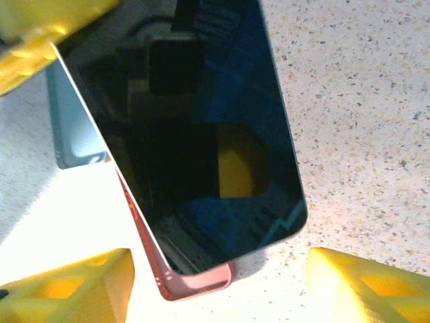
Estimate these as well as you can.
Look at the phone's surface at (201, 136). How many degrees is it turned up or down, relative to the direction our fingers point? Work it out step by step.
Normal (right, down, forward): (0.11, 0.20, -0.97)
Fingers: (0.01, -0.43, 0.90)
Result: Up by 14 deg

